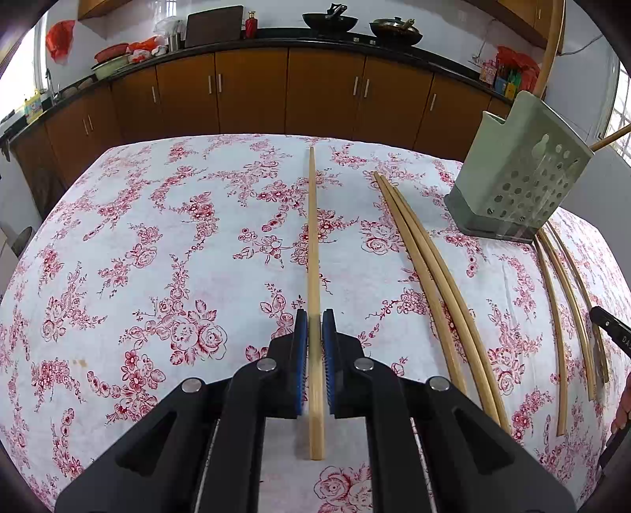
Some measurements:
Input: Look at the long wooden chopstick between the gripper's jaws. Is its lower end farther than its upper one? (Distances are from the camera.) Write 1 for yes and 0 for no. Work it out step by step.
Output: Ends: lower (316, 460); upper (312, 146)
Axis, upper to lower (right, down, forward): (0.02, 0.78, -0.63)
Result: 0
